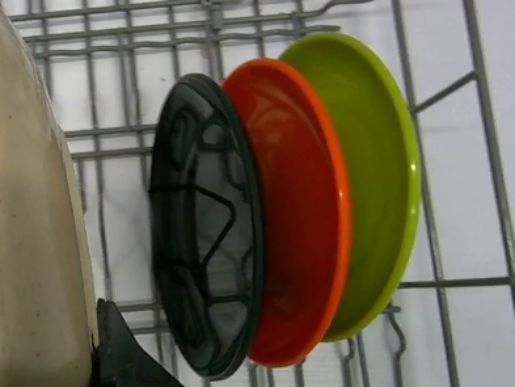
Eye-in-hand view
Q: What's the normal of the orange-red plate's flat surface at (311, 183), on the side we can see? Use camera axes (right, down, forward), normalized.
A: x=-0.84, y=-0.05, z=-0.54
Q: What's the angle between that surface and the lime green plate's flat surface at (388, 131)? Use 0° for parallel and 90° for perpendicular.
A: 4 degrees
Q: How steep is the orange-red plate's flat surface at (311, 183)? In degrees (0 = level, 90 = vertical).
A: 72 degrees
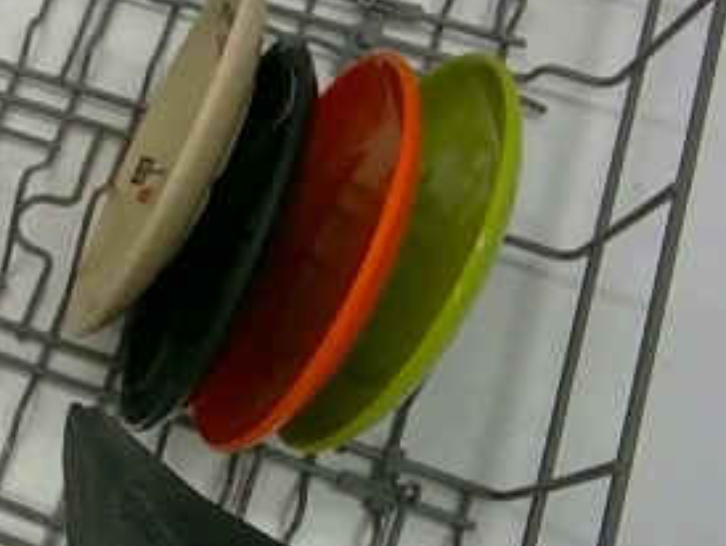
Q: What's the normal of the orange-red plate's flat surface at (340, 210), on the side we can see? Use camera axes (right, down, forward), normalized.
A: x=-0.79, y=-0.44, z=-0.42
